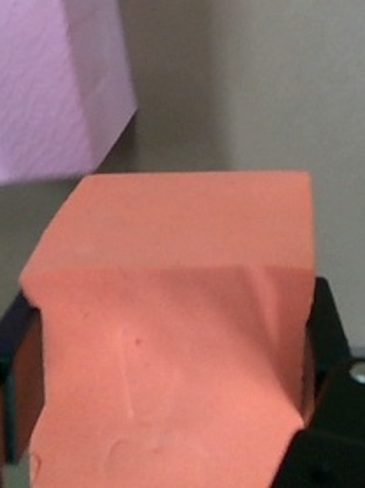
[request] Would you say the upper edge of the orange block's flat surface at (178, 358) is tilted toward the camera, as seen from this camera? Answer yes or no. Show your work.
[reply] Normal (right, down, forward): (-0.09, 0.39, -0.92)
Result: Yes
